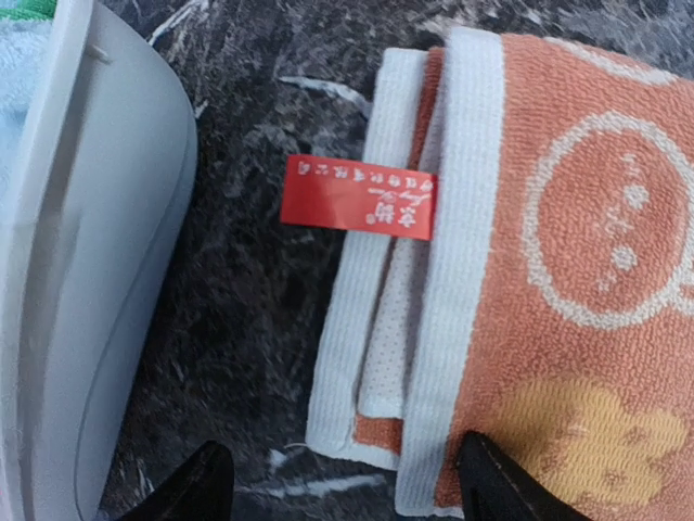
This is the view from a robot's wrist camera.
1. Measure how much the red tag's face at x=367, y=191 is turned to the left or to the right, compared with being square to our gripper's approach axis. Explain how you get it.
Normal (right, down, forward): [0.03, 0.11, -0.99]
Fingers: [-0.02, -0.40, 0.92]
Result: 1° right.
